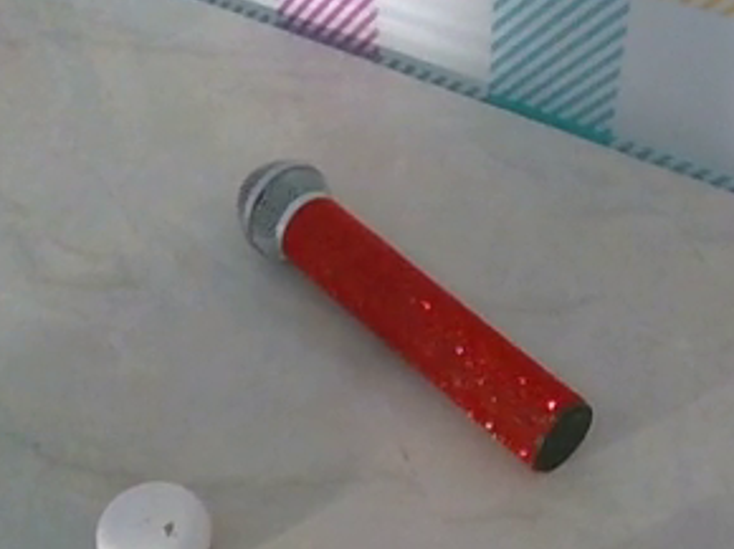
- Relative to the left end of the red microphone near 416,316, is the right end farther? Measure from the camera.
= No
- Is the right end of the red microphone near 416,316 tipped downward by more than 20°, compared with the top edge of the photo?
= Yes
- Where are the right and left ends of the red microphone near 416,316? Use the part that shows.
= 574,449 and 248,176
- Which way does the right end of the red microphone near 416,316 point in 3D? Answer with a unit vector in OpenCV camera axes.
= (0.63, 0.51, -0.59)
